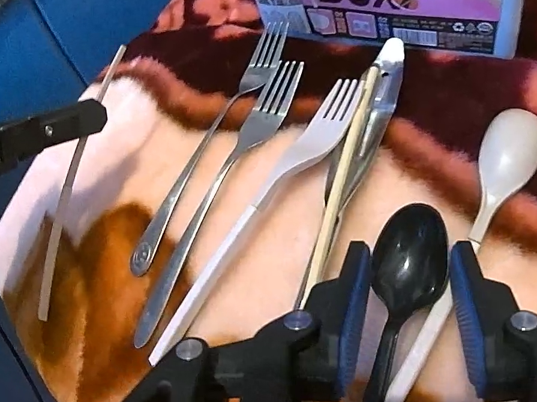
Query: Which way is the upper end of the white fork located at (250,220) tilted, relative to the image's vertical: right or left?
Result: Right
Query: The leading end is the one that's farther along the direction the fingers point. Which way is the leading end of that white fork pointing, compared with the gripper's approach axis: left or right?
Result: Right
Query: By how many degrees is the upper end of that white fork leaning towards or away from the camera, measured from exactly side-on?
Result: Away by 7 degrees
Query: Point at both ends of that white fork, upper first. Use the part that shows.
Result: (363,82) and (151,364)
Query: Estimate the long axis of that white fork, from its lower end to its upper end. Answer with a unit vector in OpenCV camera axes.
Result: x=0.61, y=-0.77, z=0.17
